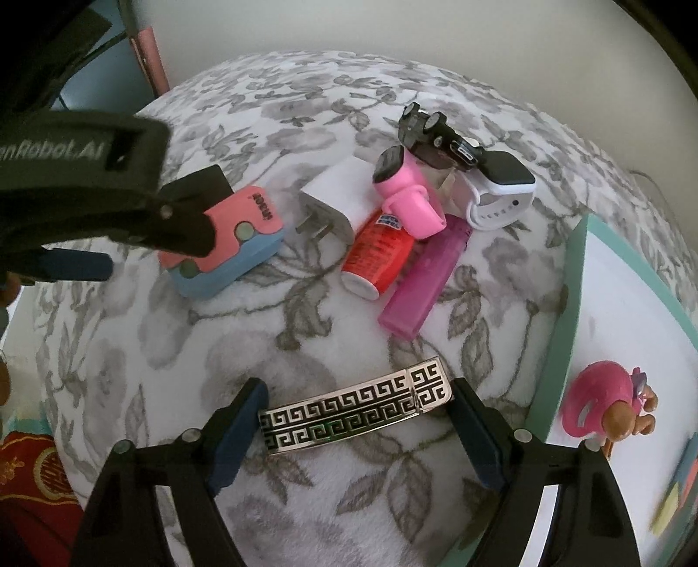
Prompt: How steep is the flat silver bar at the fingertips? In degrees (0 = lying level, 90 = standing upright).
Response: 0 degrees

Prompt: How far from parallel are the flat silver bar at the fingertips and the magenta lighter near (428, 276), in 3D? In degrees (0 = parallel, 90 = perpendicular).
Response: 35 degrees

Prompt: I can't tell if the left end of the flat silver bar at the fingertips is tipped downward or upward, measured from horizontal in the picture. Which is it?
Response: downward

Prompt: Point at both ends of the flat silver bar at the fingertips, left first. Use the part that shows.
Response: (262, 437) and (448, 376)

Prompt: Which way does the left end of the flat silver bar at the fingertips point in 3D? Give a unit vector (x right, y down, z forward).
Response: x=-0.95, y=0.30, z=-0.10

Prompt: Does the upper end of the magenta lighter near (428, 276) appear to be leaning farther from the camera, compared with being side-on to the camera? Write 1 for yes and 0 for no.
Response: 1

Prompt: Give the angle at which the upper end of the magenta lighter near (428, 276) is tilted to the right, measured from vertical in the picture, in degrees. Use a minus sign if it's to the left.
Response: 33

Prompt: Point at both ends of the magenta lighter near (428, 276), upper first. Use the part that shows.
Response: (464, 220) and (390, 332)

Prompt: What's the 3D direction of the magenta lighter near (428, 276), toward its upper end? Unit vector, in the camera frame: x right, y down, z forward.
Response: x=0.59, y=-0.73, z=0.34

